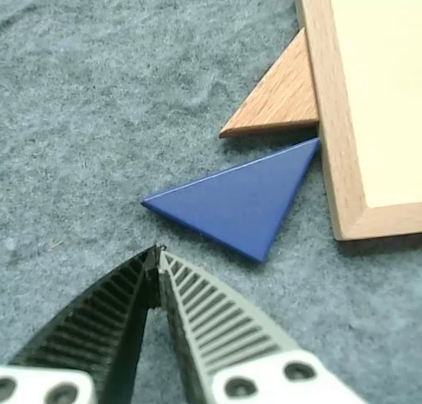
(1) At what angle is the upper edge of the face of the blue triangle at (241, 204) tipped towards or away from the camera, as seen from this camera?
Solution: away by 8 deg
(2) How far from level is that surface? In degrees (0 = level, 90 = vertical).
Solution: 2 deg
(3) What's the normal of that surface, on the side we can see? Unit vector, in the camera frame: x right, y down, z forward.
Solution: (-0.02, -0.14, -0.99)
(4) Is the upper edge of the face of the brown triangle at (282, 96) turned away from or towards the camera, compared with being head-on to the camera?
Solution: away
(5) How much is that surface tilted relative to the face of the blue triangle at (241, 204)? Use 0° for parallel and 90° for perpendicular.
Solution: 3 deg
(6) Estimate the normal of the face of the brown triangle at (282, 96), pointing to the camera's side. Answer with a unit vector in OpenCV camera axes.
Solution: (0.03, -0.11, -0.99)
